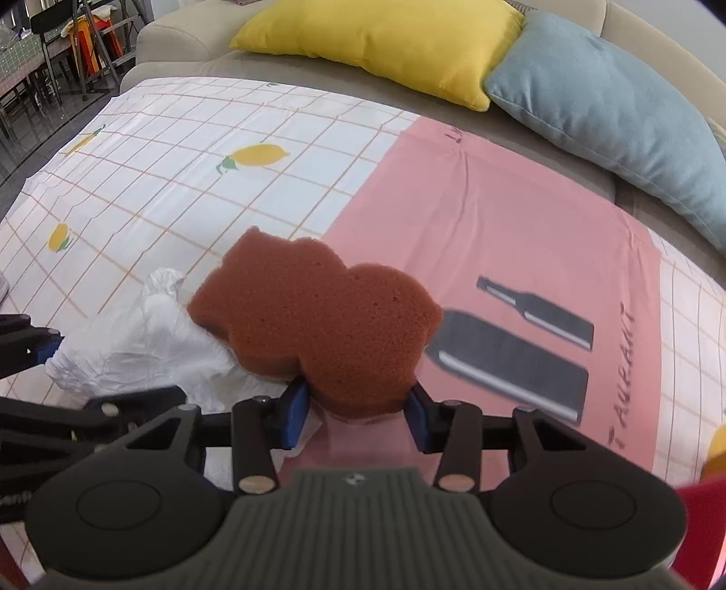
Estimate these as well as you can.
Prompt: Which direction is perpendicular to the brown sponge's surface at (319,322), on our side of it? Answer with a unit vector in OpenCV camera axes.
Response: [0.03, -0.50, -0.87]

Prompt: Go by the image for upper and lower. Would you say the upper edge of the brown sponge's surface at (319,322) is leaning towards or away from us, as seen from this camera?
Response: Away from us.

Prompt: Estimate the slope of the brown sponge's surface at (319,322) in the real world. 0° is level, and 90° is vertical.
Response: 2 degrees.

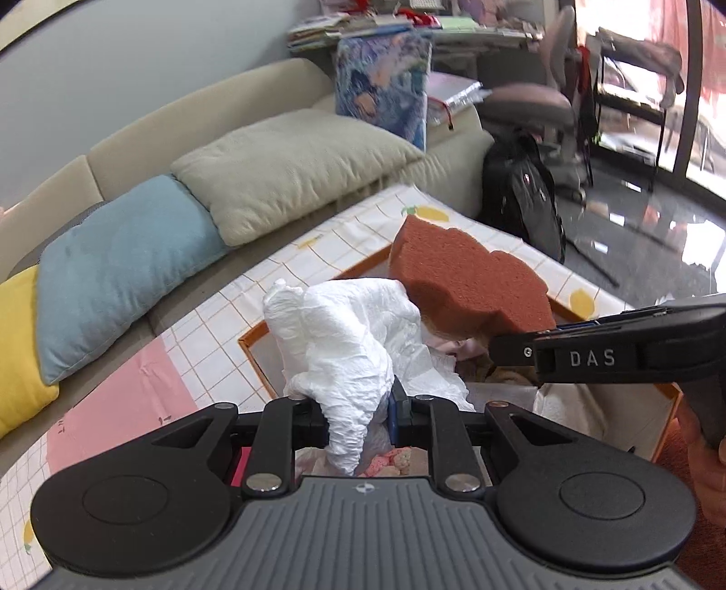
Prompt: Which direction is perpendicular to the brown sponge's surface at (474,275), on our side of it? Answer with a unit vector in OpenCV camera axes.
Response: [0.30, -0.54, -0.79]

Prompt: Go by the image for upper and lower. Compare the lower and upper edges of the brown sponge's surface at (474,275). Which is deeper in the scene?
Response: The upper edge.

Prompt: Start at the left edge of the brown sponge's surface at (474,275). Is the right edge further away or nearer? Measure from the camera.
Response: Further away.

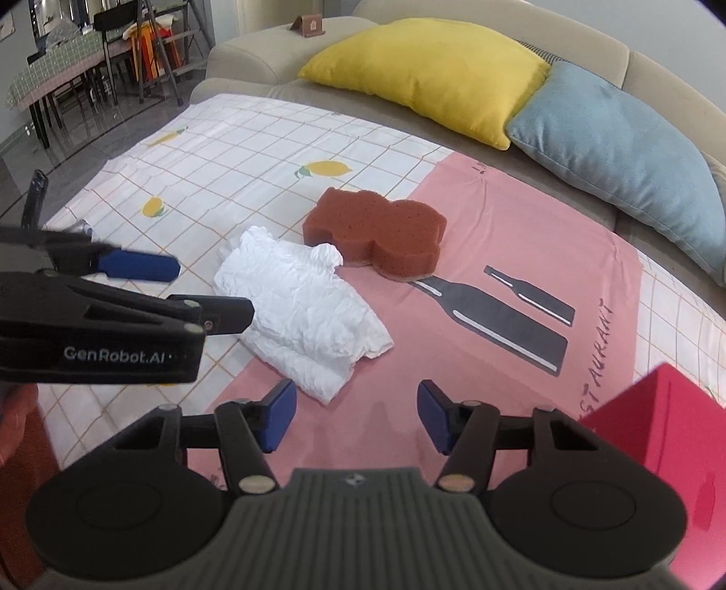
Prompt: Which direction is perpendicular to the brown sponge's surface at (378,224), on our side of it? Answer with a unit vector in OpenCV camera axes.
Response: [0.02, -0.59, -0.80]

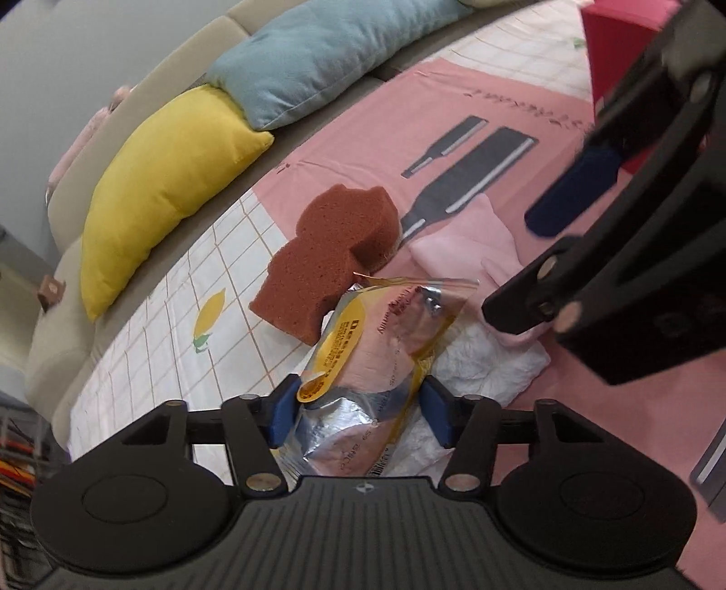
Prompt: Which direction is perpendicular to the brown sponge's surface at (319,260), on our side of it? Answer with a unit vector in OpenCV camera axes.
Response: [-0.43, -0.46, -0.77]

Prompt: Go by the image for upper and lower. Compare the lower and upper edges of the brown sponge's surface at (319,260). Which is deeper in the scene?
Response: The upper edge.

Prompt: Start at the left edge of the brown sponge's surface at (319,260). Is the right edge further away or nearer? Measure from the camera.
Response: Nearer.

